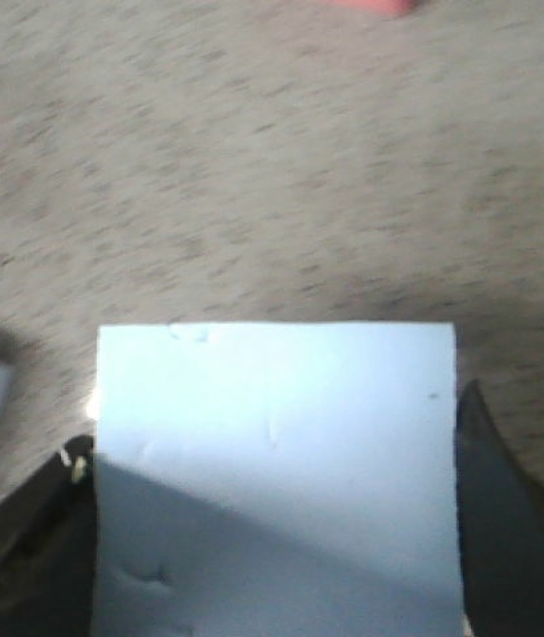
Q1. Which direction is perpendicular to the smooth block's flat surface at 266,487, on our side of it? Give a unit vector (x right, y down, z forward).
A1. [-0.06, -0.13, -0.99]

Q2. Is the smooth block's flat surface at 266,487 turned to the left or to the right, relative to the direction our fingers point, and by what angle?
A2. 4° to the left

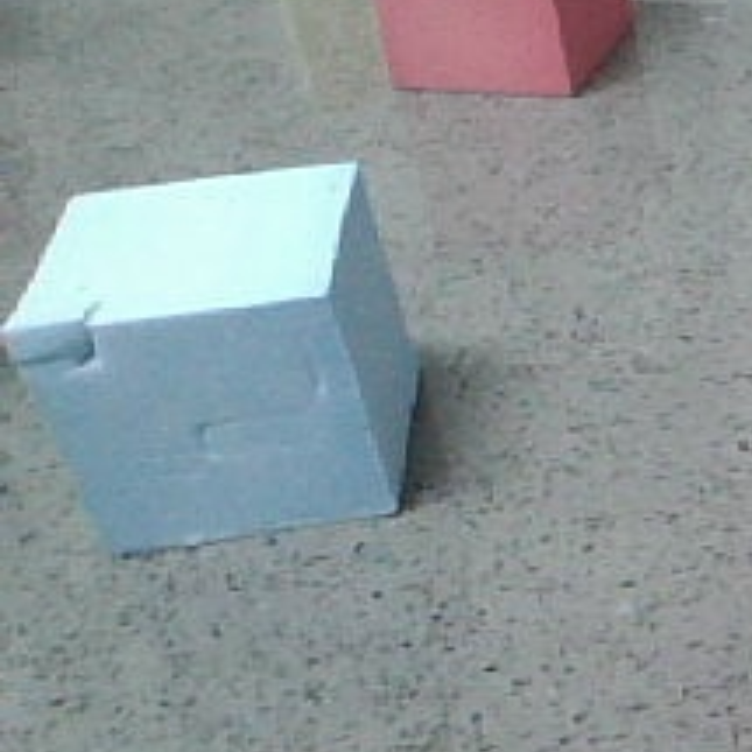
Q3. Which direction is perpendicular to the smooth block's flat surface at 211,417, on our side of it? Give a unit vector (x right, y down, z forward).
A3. [-0.08, 0.57, -0.82]

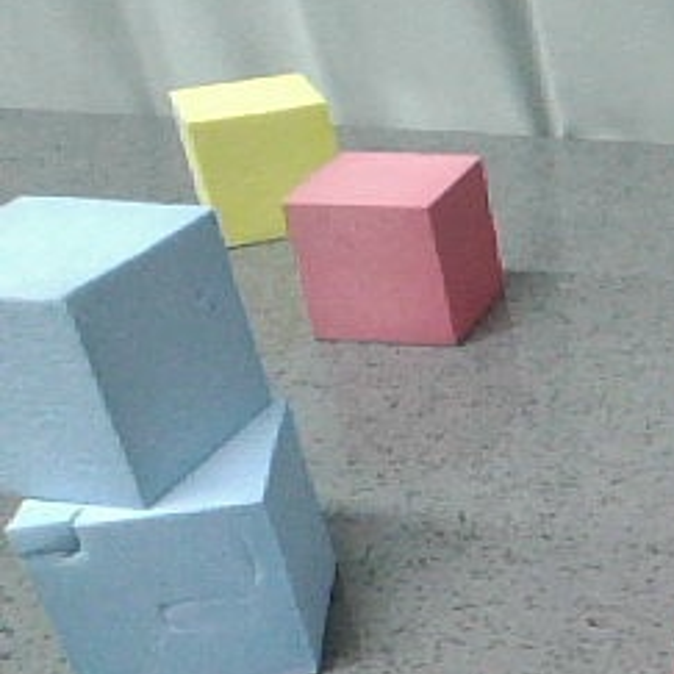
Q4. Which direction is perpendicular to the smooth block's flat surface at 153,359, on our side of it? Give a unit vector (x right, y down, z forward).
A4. [0.84, 0.01, -0.54]

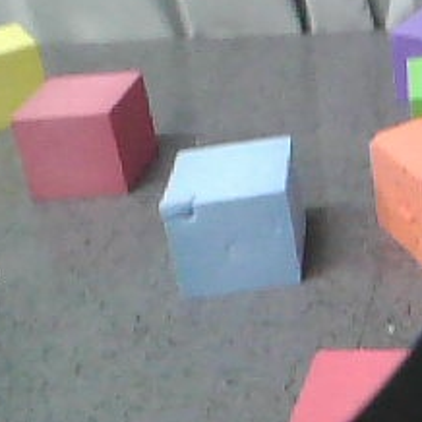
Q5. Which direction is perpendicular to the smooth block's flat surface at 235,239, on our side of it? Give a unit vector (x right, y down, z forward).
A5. [-0.08, 0.56, -0.82]

